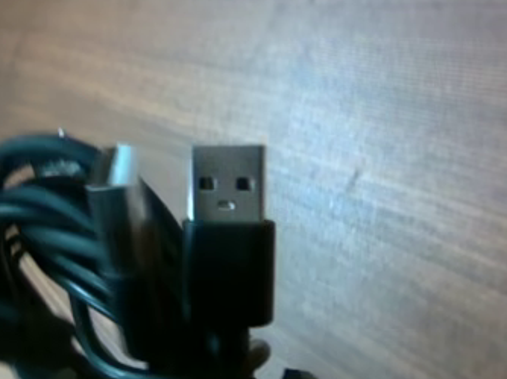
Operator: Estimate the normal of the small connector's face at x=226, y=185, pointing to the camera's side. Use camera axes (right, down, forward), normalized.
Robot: x=0.00, y=-0.17, z=-0.99
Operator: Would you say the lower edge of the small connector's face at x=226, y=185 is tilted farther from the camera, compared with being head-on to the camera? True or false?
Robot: False.
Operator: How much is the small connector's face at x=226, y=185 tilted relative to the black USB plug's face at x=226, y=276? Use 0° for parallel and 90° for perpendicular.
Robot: 26 degrees.
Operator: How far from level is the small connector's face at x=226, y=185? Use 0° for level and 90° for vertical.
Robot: 35 degrees.
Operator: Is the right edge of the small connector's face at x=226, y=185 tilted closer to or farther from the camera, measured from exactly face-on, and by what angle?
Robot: Closer by 3 degrees.
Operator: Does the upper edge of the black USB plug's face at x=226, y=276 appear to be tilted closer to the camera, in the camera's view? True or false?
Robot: True.
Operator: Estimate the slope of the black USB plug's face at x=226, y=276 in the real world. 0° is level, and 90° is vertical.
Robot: 49 degrees.
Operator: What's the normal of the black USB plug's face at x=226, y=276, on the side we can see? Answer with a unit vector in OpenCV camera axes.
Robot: x=0.03, y=0.27, z=-0.96
